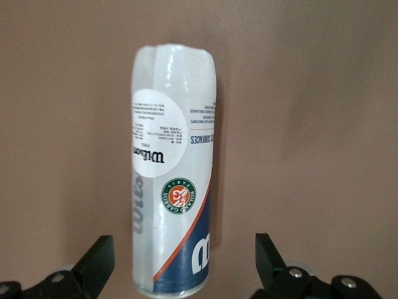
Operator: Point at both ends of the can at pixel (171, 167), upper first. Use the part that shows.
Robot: (176, 44) and (166, 298)
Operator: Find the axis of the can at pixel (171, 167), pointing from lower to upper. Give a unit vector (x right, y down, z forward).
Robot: (0.05, -0.99, -0.09)
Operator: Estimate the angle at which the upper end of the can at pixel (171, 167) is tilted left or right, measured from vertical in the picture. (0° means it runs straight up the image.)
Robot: 2° right
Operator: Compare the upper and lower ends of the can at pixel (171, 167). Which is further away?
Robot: lower
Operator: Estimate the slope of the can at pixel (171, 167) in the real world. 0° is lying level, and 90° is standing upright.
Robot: 2°
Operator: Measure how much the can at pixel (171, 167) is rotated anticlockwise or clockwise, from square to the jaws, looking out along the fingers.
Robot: 3° clockwise
